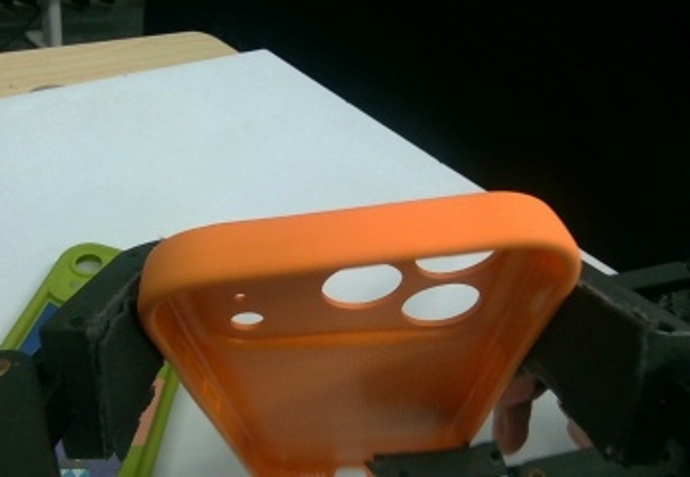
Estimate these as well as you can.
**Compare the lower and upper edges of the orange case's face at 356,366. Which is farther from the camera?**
the lower edge

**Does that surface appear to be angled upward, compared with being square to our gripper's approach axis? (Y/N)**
N

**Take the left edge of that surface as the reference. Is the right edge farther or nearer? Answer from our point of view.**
farther

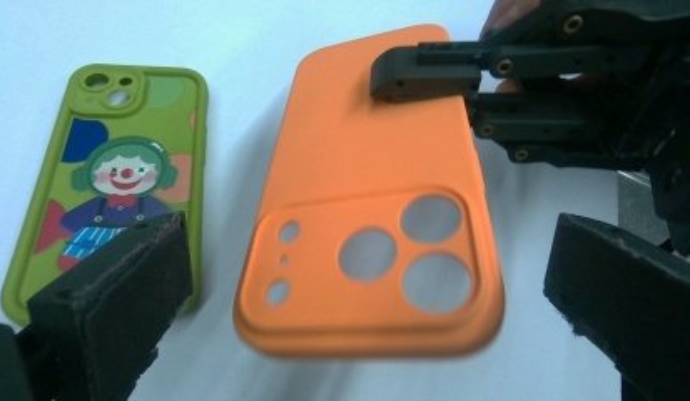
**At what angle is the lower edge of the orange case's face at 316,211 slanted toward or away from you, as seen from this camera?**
toward me by 37°

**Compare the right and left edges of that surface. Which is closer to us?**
the right edge

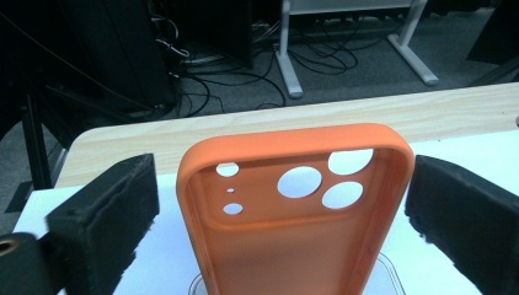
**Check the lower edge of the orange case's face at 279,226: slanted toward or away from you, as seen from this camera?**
away from me

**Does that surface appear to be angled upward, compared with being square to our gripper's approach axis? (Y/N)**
N

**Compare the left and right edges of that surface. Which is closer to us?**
the left edge

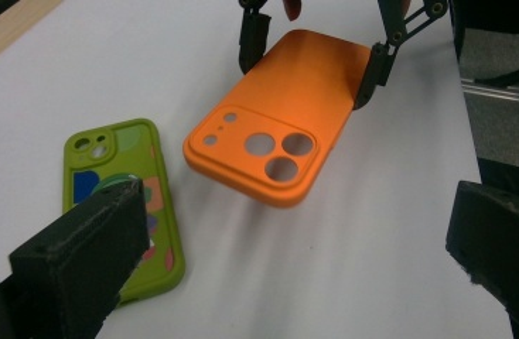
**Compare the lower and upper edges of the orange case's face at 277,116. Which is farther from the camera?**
the upper edge

